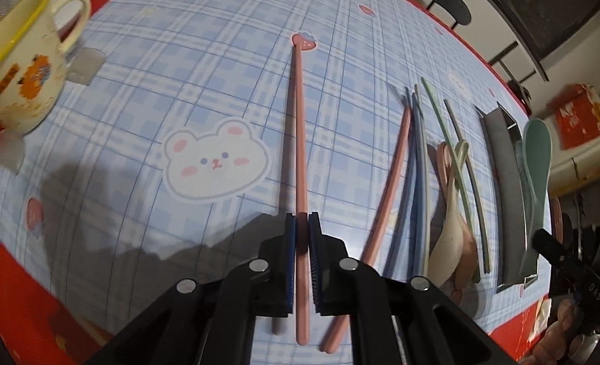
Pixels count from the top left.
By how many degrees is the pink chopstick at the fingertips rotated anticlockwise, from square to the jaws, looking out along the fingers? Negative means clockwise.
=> 1
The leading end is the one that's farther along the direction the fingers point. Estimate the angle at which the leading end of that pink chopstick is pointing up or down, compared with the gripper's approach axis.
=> 48 degrees up.
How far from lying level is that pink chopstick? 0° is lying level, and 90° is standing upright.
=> 6 degrees.
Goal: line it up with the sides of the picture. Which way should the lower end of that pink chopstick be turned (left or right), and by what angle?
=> Turn it 1 degree left.
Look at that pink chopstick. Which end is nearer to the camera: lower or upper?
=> Lower.
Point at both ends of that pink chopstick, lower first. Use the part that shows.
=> column 303, row 344 and column 298, row 42
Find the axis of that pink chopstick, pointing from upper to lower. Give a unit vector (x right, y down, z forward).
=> (0.02, 0.93, -0.37)
